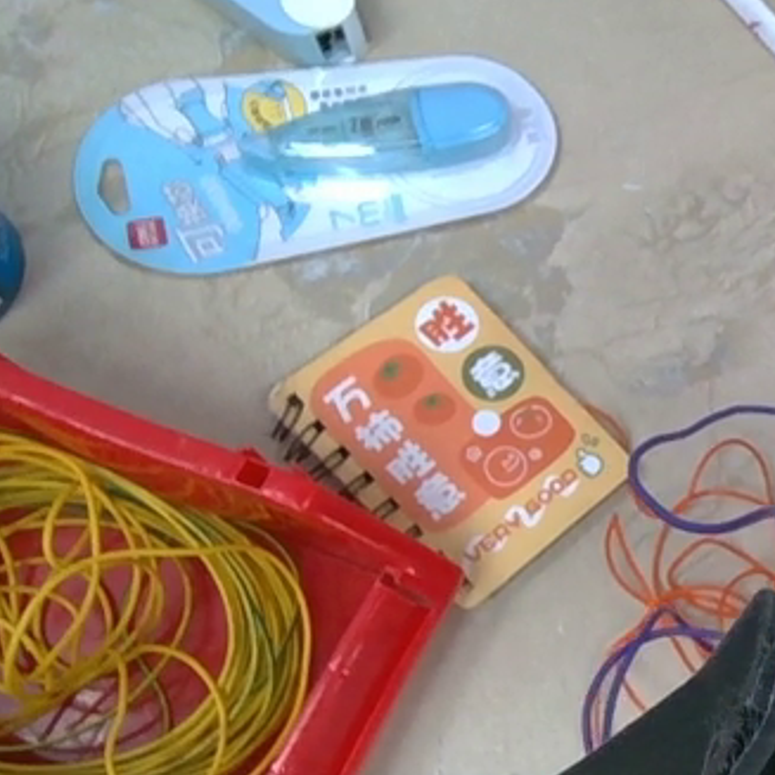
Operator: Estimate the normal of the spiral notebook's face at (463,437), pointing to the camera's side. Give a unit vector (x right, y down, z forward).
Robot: x=-0.13, y=-0.34, z=-0.93
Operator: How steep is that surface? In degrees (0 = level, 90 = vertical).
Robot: 3 degrees
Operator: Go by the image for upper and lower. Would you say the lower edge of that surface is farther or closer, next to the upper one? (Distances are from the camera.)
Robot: Closer
